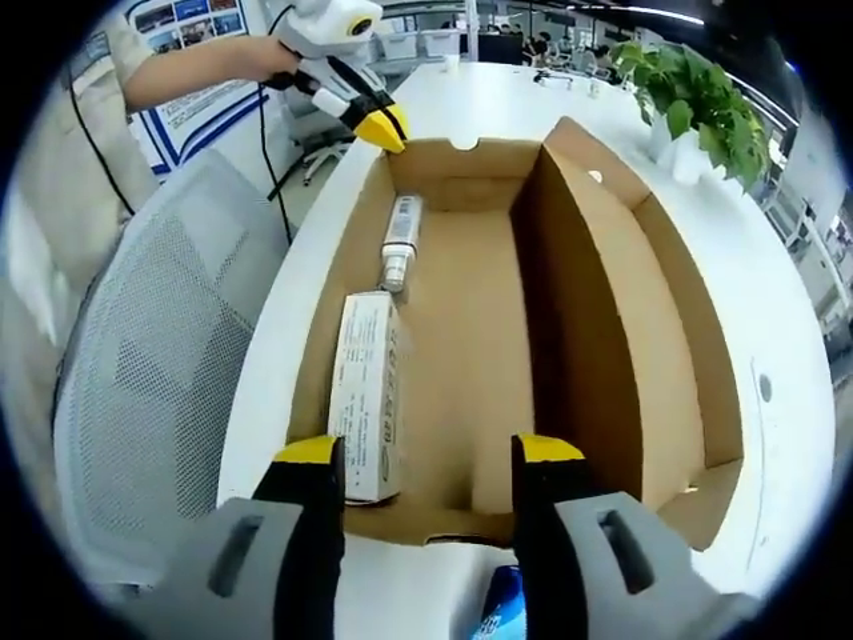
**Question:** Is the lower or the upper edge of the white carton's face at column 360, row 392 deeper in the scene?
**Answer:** the upper edge

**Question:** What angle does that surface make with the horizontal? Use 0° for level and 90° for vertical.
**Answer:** 2 deg

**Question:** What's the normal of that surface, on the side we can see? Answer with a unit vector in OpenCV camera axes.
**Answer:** (-0.06, -0.50, -0.86)

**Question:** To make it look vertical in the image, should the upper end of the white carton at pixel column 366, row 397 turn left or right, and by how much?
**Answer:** turn it right by 1 deg

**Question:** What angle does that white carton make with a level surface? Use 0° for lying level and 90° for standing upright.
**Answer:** 3 deg

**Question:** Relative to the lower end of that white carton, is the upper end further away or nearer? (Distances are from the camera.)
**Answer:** further away

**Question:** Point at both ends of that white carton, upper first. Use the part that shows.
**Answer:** column 368, row 289 and column 371, row 504

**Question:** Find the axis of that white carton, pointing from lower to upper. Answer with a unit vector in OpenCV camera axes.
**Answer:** (-0.08, -0.88, 0.47)

